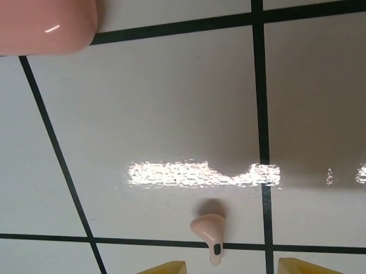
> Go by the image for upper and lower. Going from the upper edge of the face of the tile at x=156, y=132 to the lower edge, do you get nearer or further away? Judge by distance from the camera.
Further away.
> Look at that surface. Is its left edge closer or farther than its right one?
Farther.
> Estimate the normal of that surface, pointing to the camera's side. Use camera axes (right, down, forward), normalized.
(-0.32, 0.32, -0.89)
